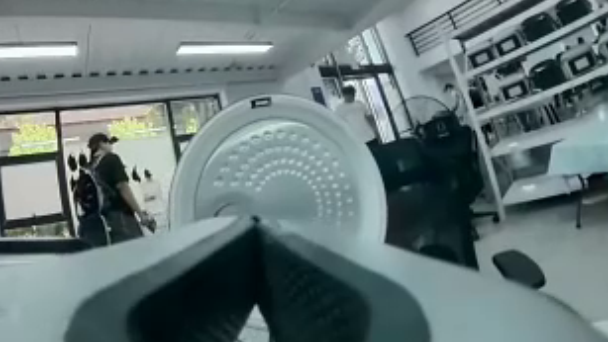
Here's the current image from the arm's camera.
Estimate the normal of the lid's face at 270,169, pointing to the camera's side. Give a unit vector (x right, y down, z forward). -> [0.49, 0.02, -0.87]
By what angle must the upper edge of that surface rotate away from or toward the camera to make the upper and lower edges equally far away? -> Turn it 1° away from the camera.
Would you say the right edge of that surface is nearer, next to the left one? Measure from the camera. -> No.
